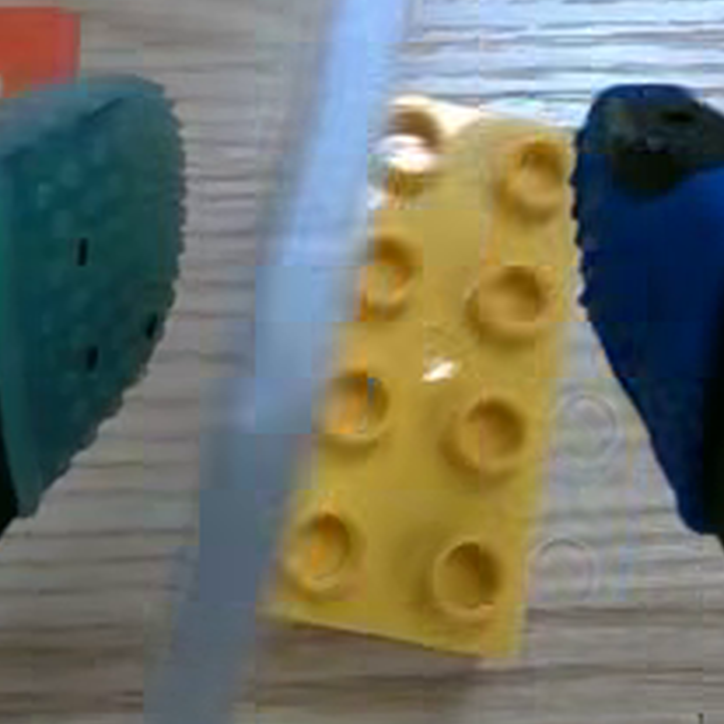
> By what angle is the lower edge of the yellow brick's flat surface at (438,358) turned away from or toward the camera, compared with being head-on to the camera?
11 degrees toward
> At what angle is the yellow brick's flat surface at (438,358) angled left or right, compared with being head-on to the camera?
10 degrees right
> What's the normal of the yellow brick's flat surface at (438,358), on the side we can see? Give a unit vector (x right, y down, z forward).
[0.12, -0.19, -0.97]
